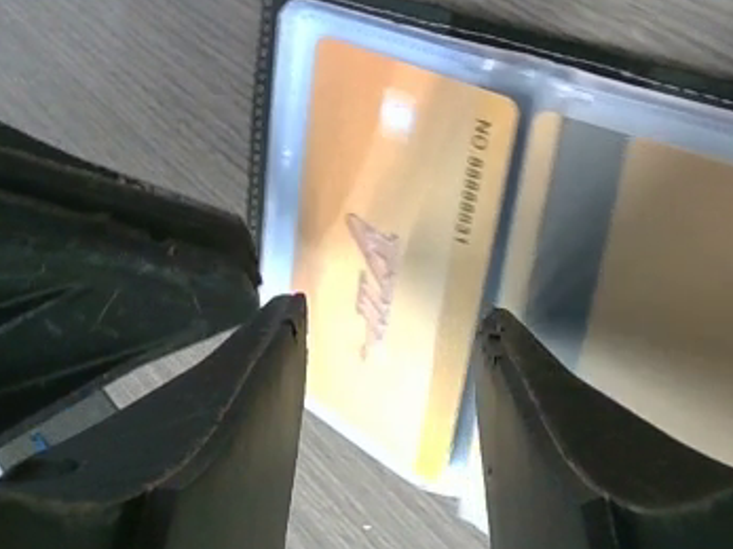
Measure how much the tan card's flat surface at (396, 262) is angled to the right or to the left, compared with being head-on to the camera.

to the left by 43 degrees

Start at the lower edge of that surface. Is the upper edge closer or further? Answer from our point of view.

closer

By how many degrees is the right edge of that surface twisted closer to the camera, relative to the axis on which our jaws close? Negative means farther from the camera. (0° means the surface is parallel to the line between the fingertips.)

41

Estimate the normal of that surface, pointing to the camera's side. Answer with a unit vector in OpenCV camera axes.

[-0.69, 0.23, -0.69]

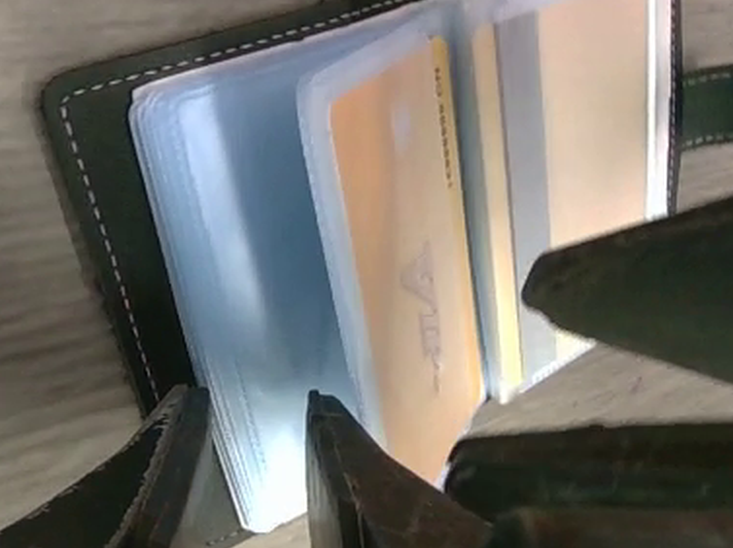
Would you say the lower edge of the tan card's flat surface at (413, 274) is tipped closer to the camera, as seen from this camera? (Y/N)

N

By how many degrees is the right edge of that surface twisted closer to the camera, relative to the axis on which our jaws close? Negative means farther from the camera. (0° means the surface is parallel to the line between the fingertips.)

-35

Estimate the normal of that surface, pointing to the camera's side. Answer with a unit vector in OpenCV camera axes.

[0.68, 0.17, -0.72]

